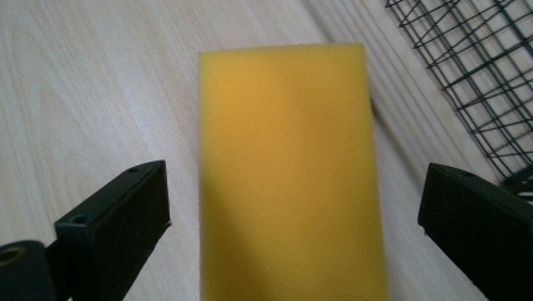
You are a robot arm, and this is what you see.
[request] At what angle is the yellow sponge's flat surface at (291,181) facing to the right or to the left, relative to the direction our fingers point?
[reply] 1 degree left.
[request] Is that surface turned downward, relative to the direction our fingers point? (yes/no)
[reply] No.
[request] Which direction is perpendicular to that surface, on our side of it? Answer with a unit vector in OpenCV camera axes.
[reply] (-0.01, -0.12, -0.99)
